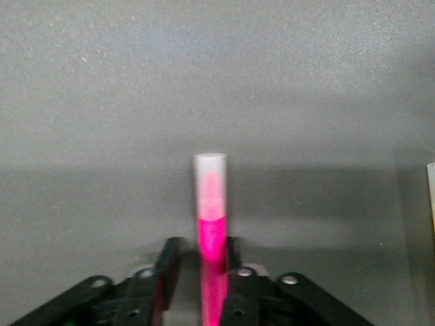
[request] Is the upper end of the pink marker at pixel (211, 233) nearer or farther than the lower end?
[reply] Nearer
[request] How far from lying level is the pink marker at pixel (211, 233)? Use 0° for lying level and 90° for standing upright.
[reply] 4°
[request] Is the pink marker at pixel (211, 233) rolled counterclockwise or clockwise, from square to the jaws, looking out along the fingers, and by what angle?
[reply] Counterclockwise by 1°
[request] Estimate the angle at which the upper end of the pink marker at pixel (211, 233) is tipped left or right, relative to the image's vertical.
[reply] Left by 2°
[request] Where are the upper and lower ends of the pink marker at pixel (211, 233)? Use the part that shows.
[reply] (208, 154) and (215, 325)
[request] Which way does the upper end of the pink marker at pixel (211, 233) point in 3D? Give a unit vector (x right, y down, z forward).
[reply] x=-0.03, y=-0.99, z=-0.11
